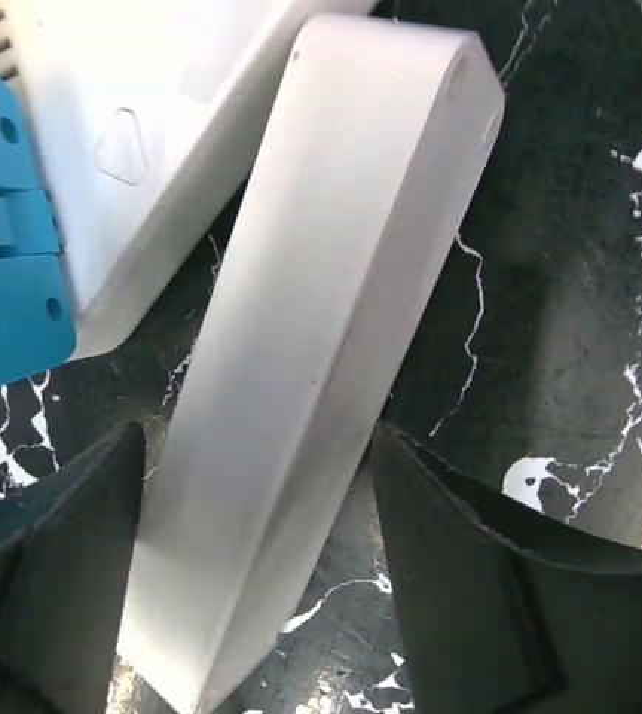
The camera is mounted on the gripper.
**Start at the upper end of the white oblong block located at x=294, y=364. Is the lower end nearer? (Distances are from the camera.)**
No

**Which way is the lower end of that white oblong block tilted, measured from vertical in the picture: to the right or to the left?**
Left

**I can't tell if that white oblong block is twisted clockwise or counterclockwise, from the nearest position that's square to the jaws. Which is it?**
CW

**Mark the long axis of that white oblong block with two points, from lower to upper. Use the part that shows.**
x=169, y=706 and x=421, y=15

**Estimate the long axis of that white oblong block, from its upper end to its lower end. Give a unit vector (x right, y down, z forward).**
[-0.34, 0.91, 0.25]

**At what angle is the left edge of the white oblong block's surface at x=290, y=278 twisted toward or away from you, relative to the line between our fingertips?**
Away by 26°

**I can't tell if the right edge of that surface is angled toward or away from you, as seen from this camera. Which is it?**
Toward

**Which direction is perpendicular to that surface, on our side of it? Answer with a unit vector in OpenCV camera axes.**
[-0.36, 0.11, -0.93]

